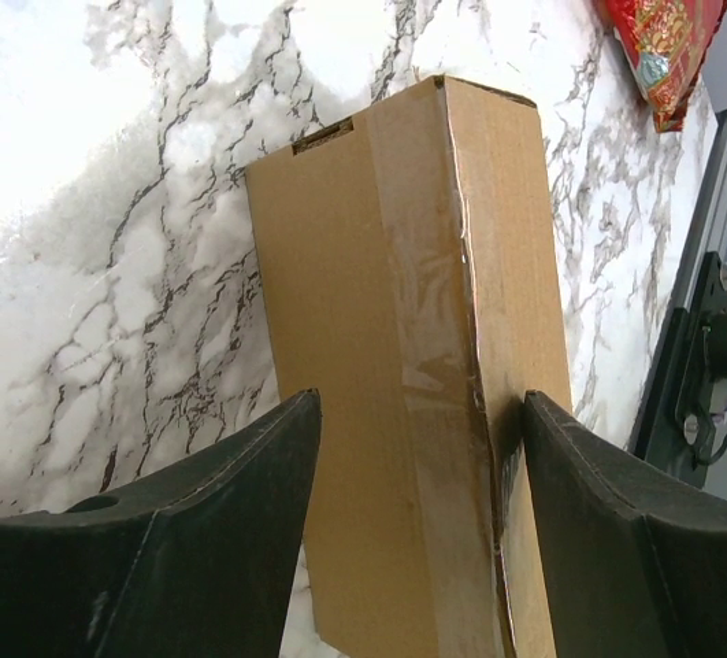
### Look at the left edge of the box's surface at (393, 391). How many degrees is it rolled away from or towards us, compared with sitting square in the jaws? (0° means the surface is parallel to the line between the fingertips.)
away by 42 degrees

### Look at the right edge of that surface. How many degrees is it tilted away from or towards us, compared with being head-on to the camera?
towards by 49 degrees

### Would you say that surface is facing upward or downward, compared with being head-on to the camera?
down

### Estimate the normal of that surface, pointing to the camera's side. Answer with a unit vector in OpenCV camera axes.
x=-0.77, y=0.14, z=-0.62

